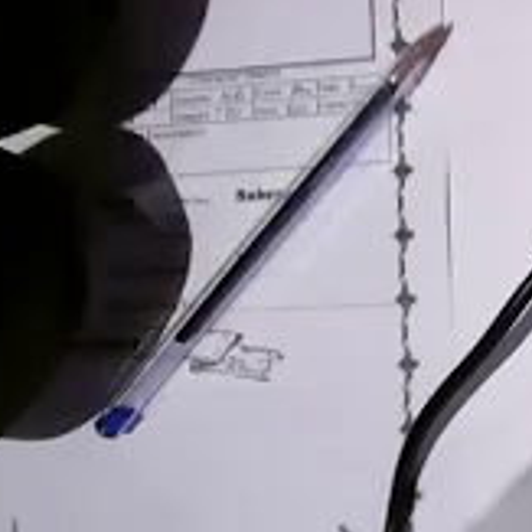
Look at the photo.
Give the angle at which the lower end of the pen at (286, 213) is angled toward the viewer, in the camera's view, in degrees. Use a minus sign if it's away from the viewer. -30
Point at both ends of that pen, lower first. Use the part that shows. (101, 434) and (446, 25)
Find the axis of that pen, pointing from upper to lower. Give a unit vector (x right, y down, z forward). x=-0.50, y=0.69, z=0.52
